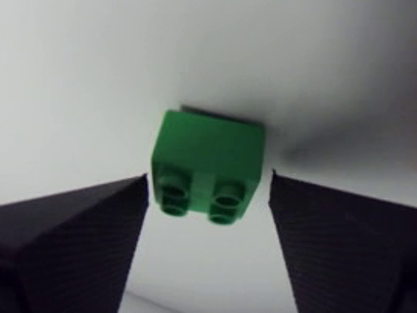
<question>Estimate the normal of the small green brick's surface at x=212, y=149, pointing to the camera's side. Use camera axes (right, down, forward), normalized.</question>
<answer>x=0.09, y=-0.35, z=-0.93</answer>
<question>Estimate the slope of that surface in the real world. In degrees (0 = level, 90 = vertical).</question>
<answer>80°</answer>
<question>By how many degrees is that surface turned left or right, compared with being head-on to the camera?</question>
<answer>right by 6°</answer>
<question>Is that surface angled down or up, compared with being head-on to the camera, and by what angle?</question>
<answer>up by 22°</answer>
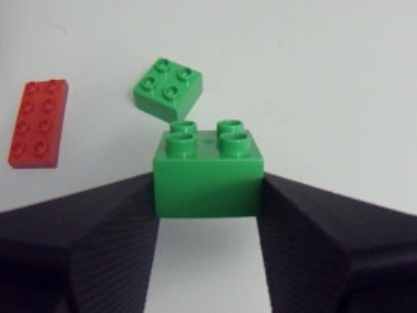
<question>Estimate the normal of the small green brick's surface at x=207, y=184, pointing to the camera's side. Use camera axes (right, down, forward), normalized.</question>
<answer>x=0.01, y=0.36, z=-0.93</answer>
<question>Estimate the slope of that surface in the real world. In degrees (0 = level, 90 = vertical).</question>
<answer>49°</answer>
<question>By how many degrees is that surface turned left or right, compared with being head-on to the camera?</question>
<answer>right by 1°</answer>
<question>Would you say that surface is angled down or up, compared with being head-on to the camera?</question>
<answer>down</answer>
